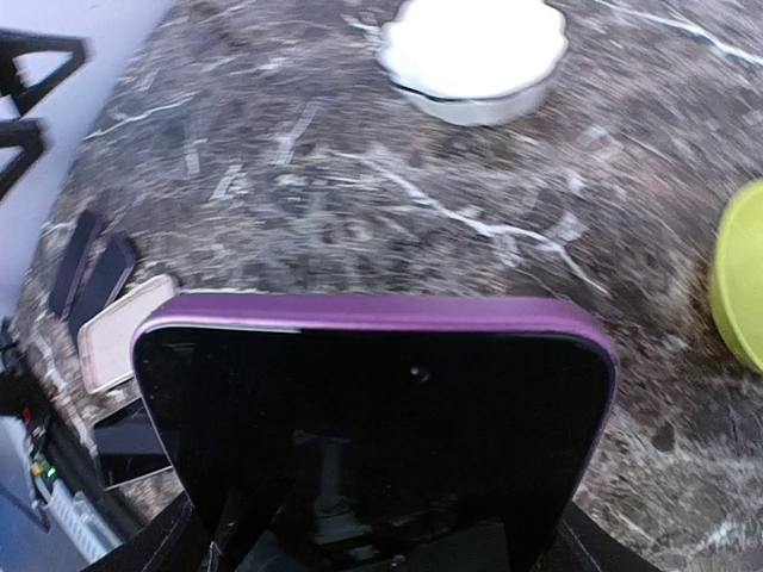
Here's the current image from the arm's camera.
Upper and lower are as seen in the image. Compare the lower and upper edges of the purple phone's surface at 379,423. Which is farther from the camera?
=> Lower.
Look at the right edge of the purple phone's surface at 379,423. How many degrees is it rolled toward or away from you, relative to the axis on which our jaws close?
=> 4 degrees toward.
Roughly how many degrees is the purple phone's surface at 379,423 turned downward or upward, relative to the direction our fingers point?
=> 0 degrees.
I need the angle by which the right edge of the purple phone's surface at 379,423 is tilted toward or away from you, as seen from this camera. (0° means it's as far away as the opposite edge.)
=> 5 degrees toward.
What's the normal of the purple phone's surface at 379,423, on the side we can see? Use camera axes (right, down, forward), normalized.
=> x=-0.05, y=0.43, z=-0.90
